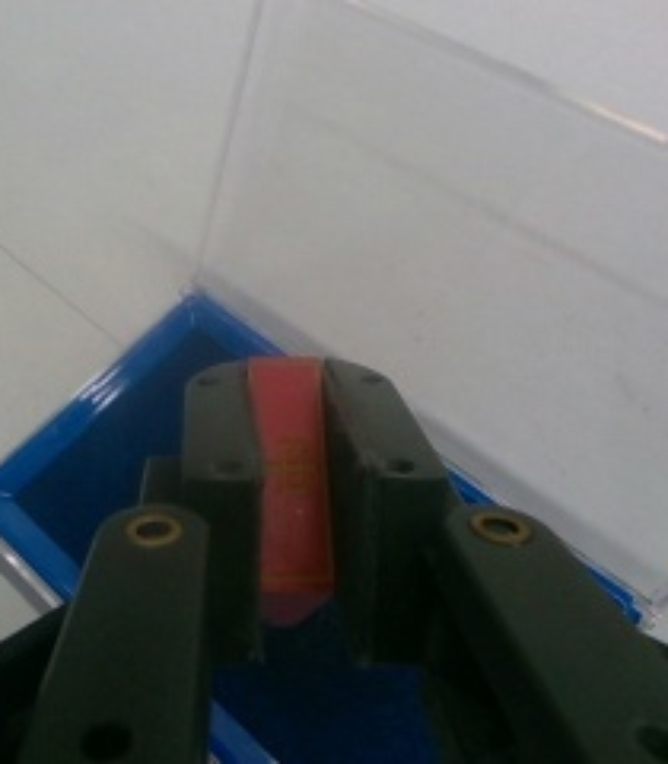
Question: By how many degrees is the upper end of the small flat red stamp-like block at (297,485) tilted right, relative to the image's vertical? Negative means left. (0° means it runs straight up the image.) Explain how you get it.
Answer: Ends: upper (285,355); lower (309,621)
Result: -5

